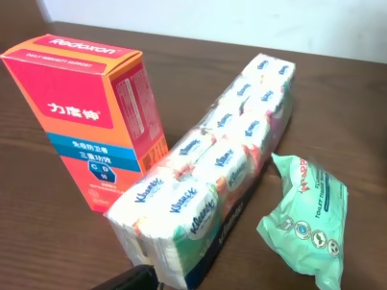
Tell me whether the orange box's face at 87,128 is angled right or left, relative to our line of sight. Left
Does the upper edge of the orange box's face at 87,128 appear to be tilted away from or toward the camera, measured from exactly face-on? Toward the camera
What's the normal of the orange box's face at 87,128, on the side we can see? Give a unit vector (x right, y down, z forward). [-0.39, 0.63, -0.67]
